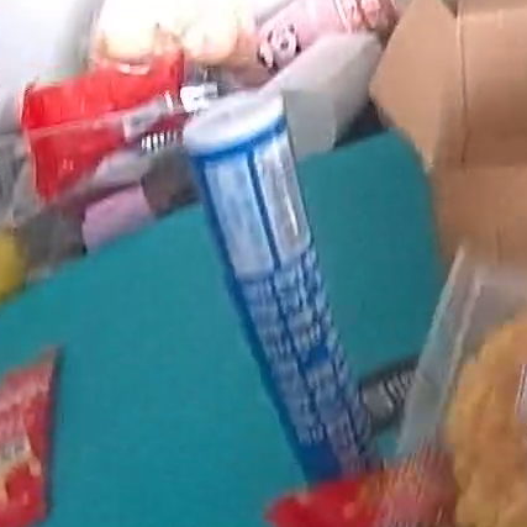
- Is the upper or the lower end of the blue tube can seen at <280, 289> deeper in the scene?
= the lower end
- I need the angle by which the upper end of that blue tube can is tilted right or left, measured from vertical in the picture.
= 16 degrees left
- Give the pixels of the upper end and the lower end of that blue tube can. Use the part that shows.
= <235, 97> and <346, 476>
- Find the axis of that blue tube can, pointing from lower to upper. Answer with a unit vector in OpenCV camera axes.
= [-0.29, -0.85, -0.45]
